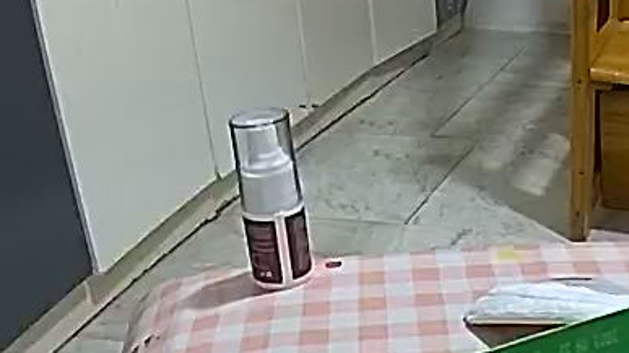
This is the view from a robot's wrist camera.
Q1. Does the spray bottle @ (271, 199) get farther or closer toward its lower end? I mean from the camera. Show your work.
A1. Ends: lower (288, 288); upper (255, 110)
Axis, upper to lower (right, down, forward): (0.16, 0.97, 0.18)
Result: Farther

